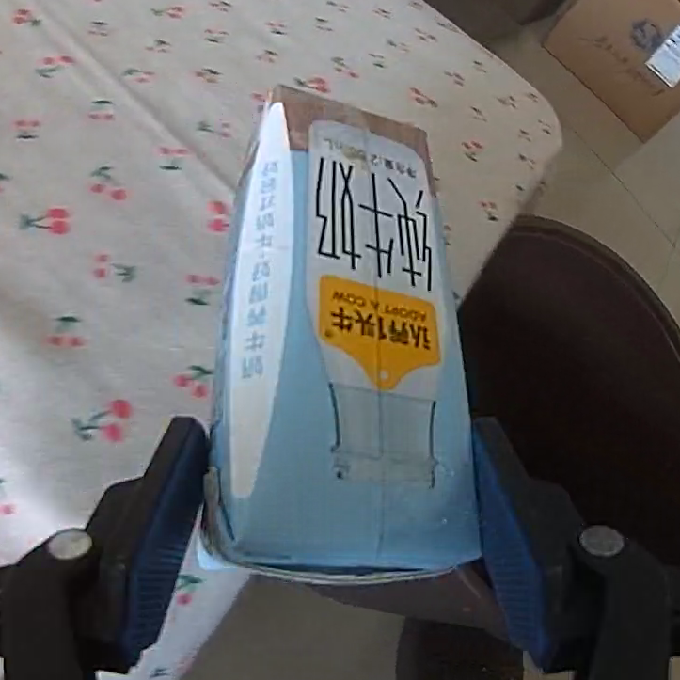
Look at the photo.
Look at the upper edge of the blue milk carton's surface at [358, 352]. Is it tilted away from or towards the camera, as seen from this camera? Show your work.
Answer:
Normal (right, down, forward): x=0.27, y=-0.39, z=-0.88
Result: Away from the camera
